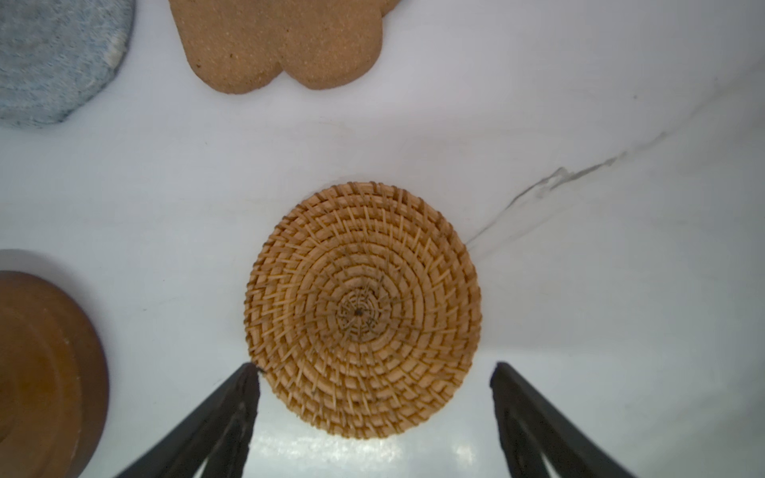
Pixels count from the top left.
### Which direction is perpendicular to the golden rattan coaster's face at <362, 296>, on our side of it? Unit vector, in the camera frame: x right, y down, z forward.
x=0.01, y=0.00, z=-1.00

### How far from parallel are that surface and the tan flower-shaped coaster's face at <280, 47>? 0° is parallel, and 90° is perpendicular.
2°

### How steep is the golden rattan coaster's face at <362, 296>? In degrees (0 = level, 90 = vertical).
0°

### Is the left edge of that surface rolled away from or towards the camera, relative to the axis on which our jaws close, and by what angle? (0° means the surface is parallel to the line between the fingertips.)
1° away from the camera

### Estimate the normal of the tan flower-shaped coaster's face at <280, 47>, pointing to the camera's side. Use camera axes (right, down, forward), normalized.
x=-0.01, y=0.02, z=-1.00

